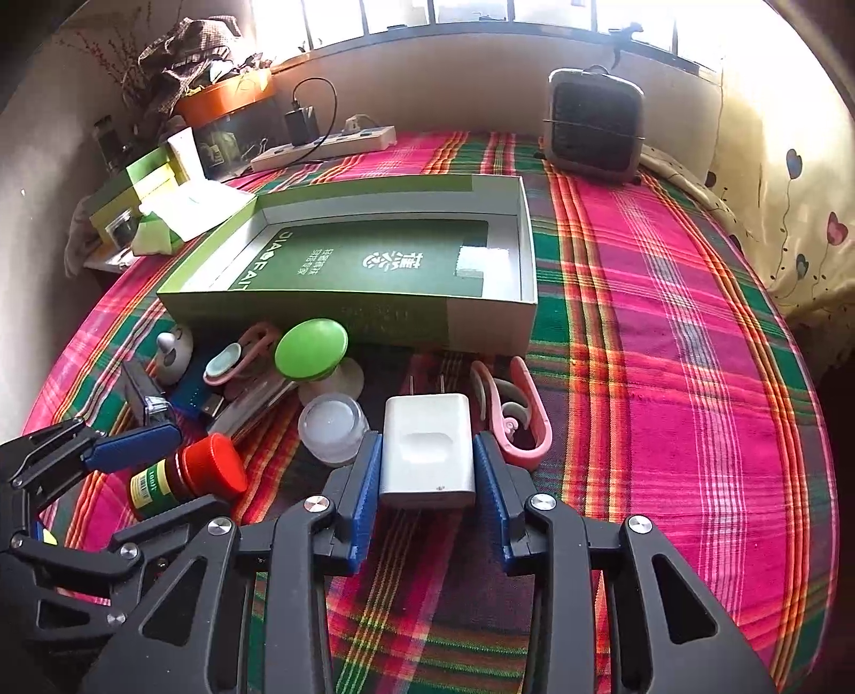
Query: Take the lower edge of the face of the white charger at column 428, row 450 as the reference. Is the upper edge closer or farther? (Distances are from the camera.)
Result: farther
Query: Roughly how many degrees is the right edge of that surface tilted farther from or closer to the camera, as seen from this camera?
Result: closer to the camera by 4°
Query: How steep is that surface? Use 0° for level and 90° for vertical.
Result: 4°
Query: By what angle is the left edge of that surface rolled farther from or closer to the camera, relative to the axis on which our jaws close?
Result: farther from the camera by 5°
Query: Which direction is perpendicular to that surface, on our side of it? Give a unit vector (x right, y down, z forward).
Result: [-0.07, -0.70, -0.71]
